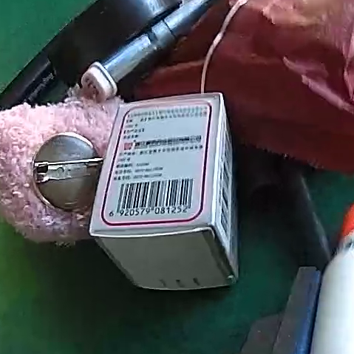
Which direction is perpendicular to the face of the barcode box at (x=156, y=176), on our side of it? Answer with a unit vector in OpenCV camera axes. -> [-0.26, -0.57, -0.78]
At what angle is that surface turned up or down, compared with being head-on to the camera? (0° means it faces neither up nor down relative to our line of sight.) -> 37 degrees up
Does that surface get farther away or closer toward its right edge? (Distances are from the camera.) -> closer
